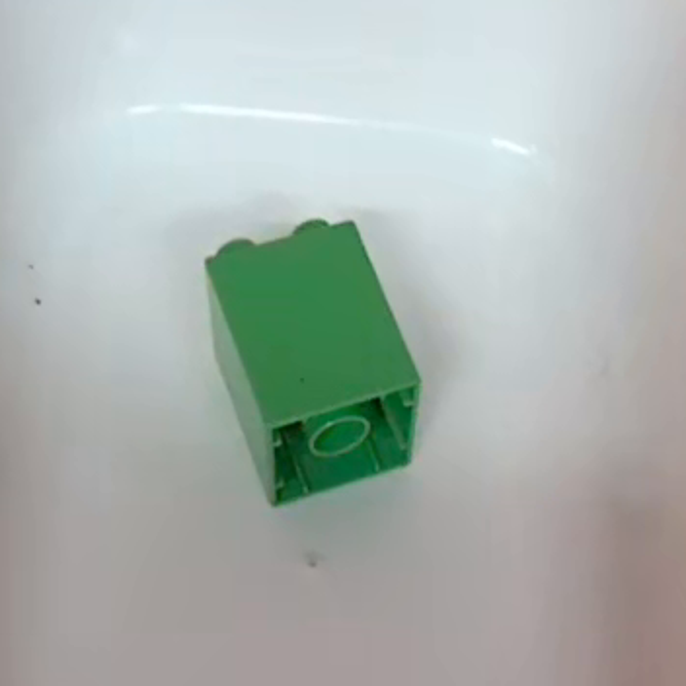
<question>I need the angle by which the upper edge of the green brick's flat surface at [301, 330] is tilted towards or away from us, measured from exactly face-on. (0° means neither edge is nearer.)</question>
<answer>34° away from us</answer>
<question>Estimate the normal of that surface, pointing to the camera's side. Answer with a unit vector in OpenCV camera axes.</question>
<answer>[0.03, -0.55, -0.83]</answer>
